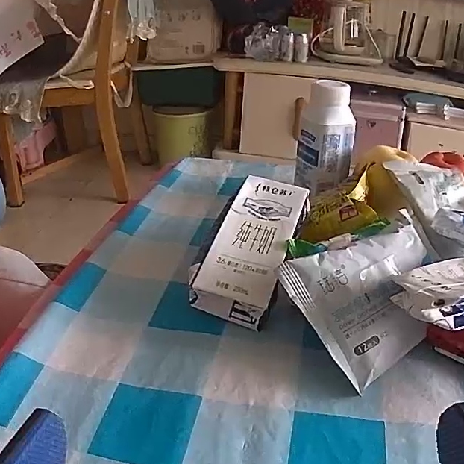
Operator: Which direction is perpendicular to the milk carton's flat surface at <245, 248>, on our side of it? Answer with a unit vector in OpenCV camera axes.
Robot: [0.03, -0.70, -0.72]
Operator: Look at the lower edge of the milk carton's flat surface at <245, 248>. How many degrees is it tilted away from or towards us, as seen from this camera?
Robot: 42 degrees towards us
